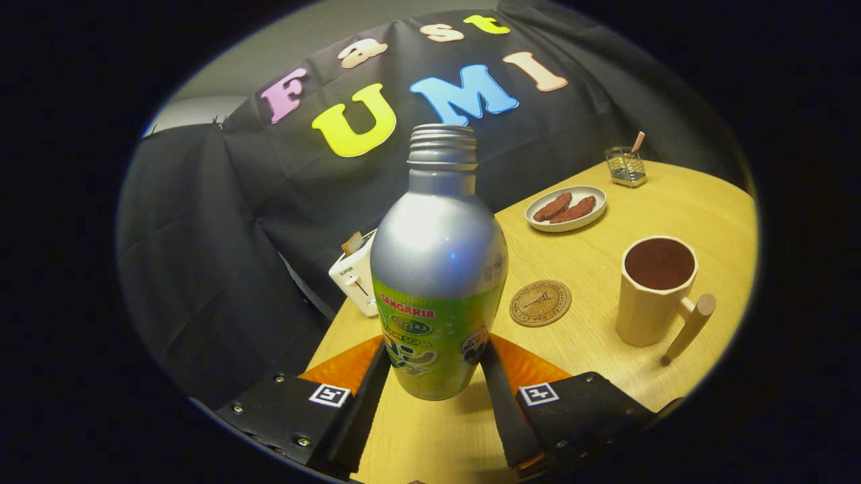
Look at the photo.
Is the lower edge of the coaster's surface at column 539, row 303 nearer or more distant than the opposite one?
Nearer
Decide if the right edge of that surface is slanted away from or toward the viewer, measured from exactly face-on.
Toward
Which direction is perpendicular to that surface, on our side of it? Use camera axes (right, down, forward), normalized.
(-0.51, -0.80, -0.31)
